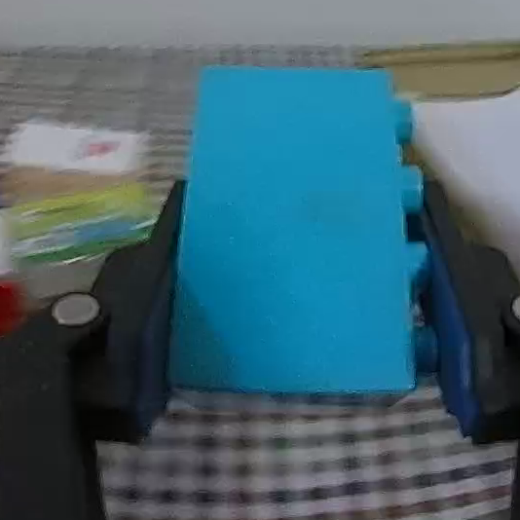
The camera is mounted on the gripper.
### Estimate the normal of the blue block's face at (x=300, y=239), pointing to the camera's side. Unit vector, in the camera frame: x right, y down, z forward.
(-0.06, -0.39, -0.92)

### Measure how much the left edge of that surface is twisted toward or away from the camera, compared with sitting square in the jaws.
1 deg away

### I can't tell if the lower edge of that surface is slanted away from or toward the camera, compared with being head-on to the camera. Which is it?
Toward

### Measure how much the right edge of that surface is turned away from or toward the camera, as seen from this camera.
1 deg toward

